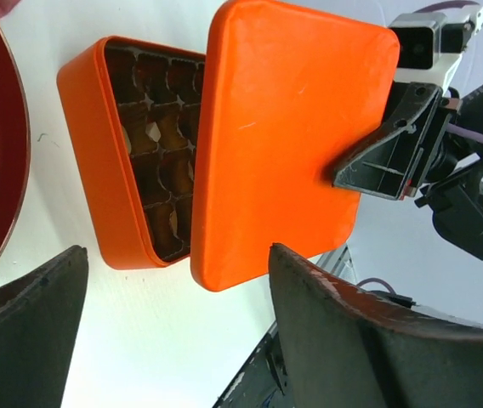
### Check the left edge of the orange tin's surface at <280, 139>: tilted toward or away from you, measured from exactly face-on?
Toward me

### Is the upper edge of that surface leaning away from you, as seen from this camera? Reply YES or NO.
NO

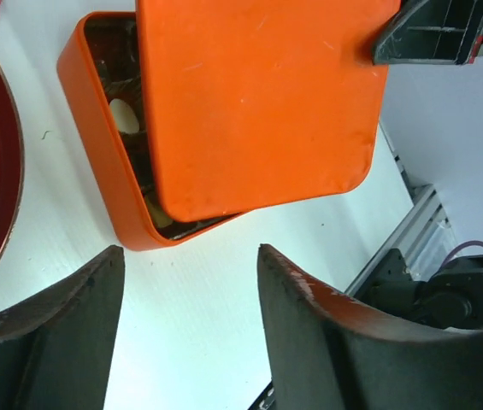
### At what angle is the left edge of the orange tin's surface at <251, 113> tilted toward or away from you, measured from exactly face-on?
Toward me by 24 deg

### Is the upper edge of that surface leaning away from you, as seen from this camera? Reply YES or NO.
NO

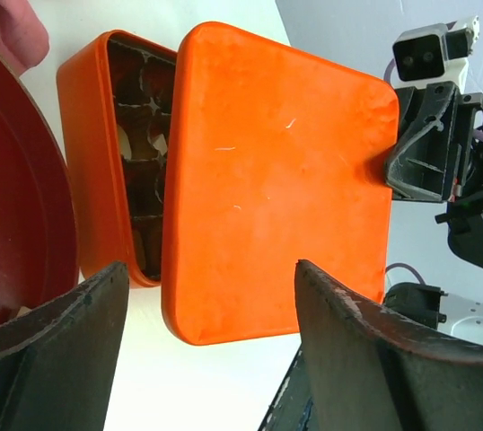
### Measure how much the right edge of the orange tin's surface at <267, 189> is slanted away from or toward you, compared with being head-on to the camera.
Away from me by 38 deg

